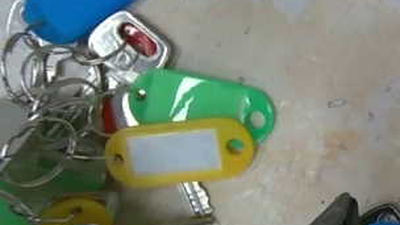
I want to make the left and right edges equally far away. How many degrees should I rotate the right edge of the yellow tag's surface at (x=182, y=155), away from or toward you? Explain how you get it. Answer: Normal (right, down, forward): (-0.25, 0.11, -0.96)
Result: Turn it away from me by 16°.
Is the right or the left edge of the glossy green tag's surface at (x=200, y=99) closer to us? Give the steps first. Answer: Normal (right, down, forward): (-0.23, 0.11, -0.97)
Result: The right edge.
